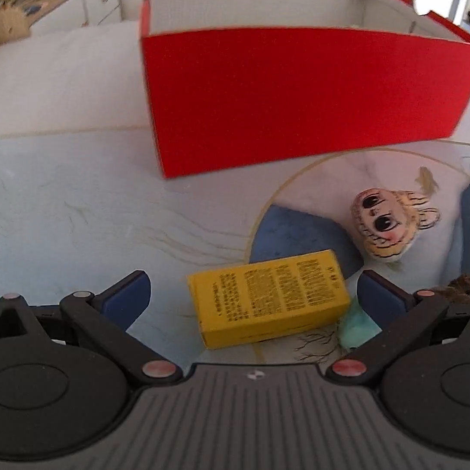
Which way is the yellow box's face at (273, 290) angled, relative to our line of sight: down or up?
up

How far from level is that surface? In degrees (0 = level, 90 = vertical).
2 deg

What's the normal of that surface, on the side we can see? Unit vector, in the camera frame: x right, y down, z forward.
(0.02, -0.53, -0.85)

